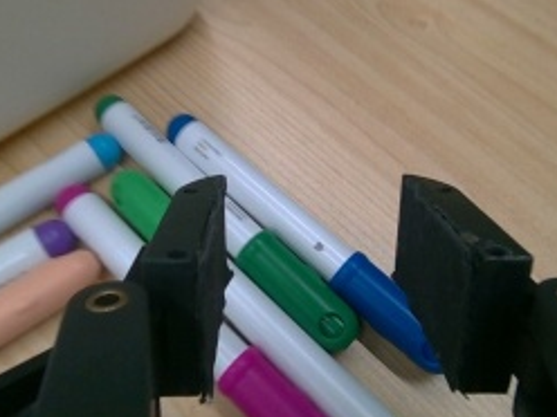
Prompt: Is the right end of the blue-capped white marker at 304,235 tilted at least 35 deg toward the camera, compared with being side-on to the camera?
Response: Nope.

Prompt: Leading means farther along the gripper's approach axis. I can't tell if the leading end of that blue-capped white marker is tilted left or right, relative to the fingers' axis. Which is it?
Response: Left.

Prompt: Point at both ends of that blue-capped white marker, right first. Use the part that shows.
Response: 446,362 and 174,118

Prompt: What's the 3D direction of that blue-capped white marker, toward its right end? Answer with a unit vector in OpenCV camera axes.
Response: [0.71, 0.63, -0.32]

